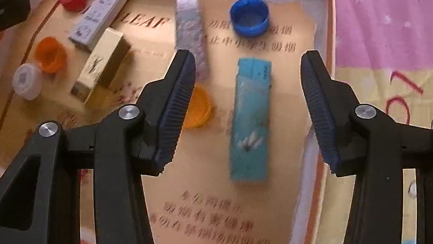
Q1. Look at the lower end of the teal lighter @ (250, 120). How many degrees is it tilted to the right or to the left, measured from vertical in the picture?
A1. to the left by 4°

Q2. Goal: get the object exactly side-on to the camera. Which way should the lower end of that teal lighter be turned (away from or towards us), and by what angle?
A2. turn it away from us by 11°

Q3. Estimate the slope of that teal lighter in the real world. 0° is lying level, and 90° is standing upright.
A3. 4°

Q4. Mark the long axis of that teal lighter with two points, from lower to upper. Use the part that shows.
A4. (246, 182) and (254, 58)

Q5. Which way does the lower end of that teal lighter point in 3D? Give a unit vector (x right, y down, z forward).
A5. [-0.11, 0.98, -0.16]

